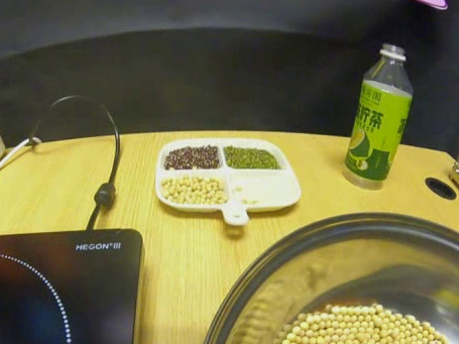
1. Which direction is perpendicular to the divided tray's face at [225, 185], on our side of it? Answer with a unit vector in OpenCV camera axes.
x=0.04, y=-0.84, z=-0.54
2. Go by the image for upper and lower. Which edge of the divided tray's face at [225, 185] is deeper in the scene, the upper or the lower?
The upper edge.
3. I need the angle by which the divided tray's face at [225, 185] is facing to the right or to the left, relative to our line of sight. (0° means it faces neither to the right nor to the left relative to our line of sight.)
To the right by 4°.
